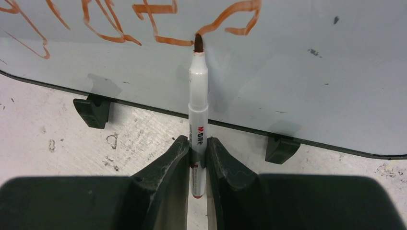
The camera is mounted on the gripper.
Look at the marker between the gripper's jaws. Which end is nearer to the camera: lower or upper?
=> Upper
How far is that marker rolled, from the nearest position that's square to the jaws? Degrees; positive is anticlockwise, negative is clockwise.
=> 0
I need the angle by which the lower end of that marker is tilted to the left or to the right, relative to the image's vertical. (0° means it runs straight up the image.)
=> 0 deg
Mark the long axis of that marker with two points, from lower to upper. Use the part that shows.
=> column 198, row 198 and column 198, row 33
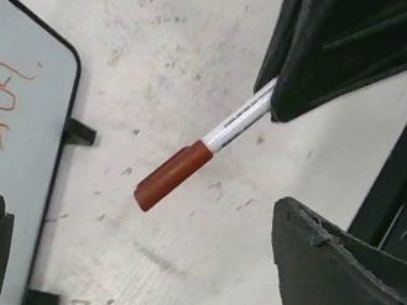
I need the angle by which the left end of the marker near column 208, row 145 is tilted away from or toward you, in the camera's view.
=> Toward by 4 deg
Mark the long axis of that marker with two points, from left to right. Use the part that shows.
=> column 135, row 201 and column 283, row 87
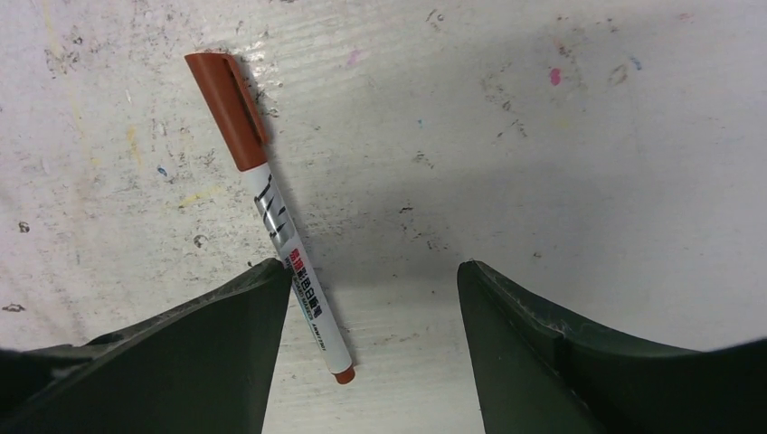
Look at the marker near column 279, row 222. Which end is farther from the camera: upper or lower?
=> Lower
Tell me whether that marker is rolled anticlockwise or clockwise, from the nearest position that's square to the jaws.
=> Anticlockwise
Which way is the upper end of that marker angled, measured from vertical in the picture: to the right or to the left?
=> Left
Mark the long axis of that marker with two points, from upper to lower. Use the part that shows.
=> column 207, row 49 and column 346, row 383
